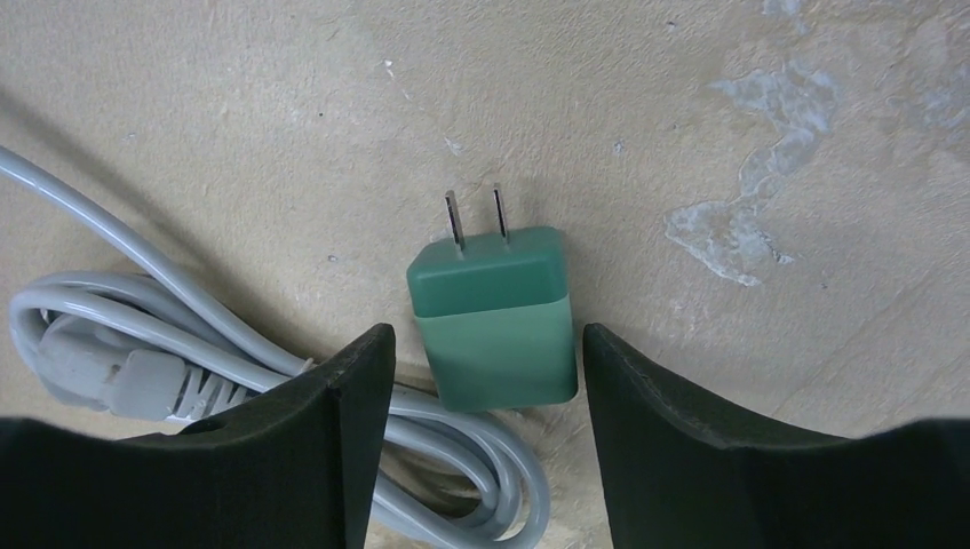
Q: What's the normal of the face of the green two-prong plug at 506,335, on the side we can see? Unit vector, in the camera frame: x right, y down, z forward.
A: [-0.07, 0.39, -0.92]
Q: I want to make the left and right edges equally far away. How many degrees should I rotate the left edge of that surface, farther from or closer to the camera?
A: Turn it 2 degrees closer to the camera
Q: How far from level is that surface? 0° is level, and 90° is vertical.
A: 5 degrees
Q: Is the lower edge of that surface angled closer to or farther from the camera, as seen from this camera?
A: Farther
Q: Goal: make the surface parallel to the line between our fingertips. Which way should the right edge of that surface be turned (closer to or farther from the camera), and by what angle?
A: Turn it 3 degrees farther from the camera
